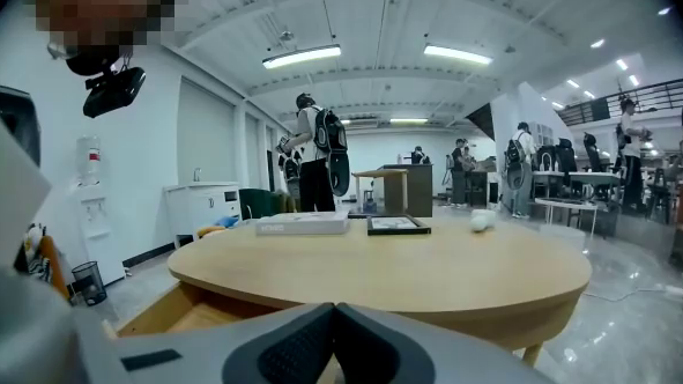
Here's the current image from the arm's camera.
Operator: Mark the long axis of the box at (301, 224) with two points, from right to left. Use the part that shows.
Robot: (348, 222) and (253, 226)
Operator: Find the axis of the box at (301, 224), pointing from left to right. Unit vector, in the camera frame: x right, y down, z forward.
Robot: [0.99, -0.07, -0.09]
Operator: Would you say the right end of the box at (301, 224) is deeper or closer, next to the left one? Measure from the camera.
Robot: closer
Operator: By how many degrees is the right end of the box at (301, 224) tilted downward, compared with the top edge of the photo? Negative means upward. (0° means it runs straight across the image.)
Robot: -3
